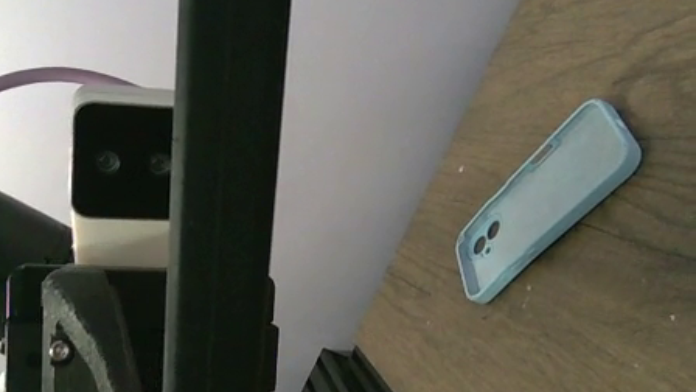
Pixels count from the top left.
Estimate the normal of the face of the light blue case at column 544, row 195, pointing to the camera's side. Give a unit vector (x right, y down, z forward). x=-0.87, y=-0.39, z=-0.31
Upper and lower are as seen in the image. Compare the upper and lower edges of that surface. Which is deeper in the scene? Upper.
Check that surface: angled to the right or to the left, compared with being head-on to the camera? Left.
